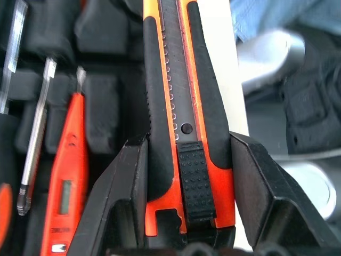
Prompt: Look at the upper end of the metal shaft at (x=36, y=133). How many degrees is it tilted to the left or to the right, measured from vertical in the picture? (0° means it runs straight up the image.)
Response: 11° right

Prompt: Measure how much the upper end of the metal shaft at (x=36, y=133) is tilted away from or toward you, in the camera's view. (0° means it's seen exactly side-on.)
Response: 11° away

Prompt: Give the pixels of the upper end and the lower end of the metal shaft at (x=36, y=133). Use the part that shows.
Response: (x=51, y=58) and (x=21, y=215)

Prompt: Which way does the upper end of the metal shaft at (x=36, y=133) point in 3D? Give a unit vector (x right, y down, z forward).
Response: [0.03, -0.97, 0.25]

